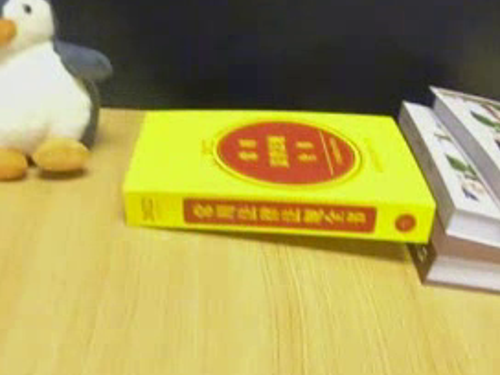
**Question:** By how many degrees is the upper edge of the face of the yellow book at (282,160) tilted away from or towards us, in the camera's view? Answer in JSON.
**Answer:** {"direction": "away", "degrees": 61}

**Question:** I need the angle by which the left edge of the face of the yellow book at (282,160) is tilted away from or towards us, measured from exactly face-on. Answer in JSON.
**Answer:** {"direction": "towards", "degrees": 4}

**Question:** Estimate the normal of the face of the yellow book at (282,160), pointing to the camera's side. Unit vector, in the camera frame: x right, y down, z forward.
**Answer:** [0.01, -0.85, -0.53]

